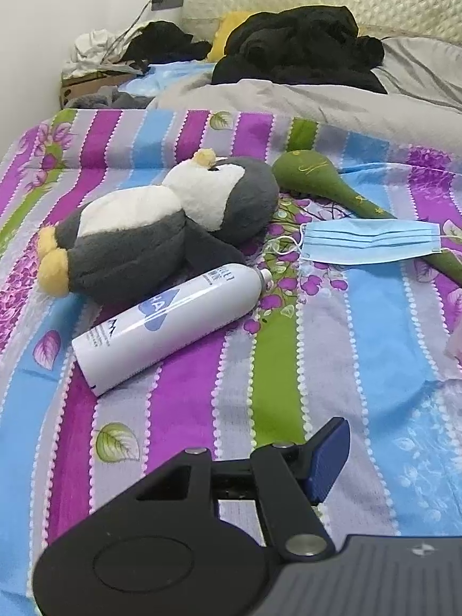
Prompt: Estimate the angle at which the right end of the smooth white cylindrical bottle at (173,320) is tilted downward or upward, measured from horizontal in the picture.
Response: 27° up

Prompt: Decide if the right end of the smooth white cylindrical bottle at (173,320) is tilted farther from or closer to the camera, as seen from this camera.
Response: farther

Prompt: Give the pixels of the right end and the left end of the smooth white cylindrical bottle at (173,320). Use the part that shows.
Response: (269,273) and (81,371)

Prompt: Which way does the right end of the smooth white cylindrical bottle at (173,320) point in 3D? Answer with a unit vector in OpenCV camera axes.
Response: x=0.85, y=-0.40, z=0.35

